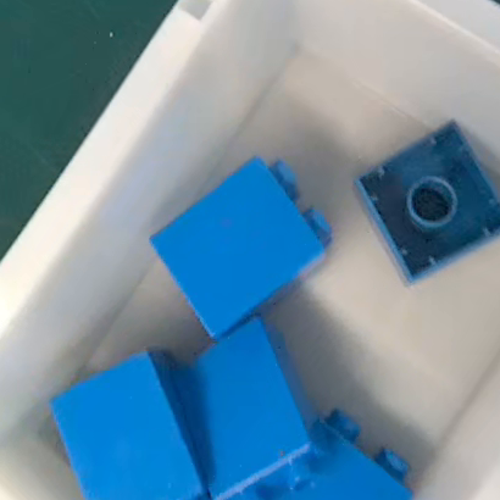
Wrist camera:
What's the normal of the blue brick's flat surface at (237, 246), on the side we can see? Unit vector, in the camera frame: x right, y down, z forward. [-0.16, -0.18, -0.97]
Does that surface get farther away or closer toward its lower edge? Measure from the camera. closer
